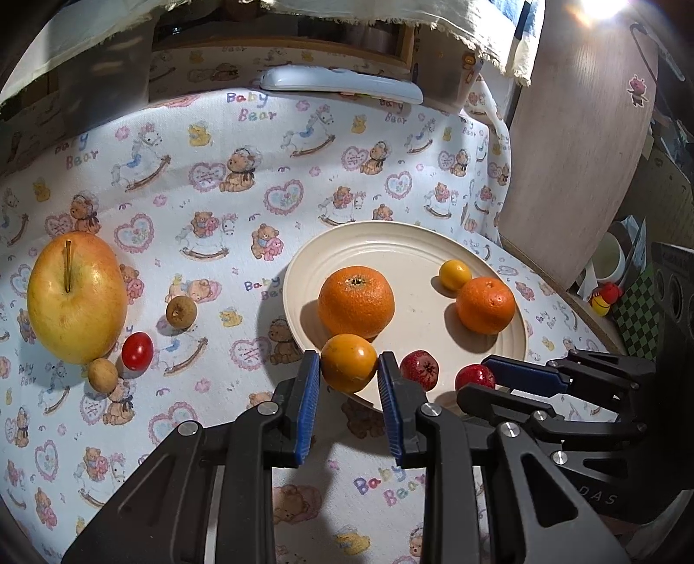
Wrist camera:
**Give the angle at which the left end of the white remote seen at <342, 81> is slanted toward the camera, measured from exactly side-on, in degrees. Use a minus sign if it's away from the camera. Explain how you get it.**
Ends: left <259, 78>; right <424, 97>
Axis, right to left (right, down, forward): [-0.90, 0.18, -0.39]
Result: 25

